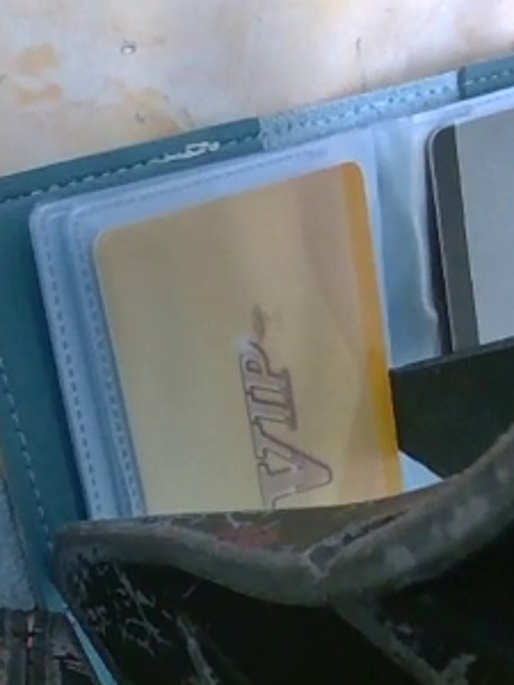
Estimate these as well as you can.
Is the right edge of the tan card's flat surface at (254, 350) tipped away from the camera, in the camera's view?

yes

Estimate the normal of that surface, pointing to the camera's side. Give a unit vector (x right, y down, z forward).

(0.61, -0.01, -0.79)

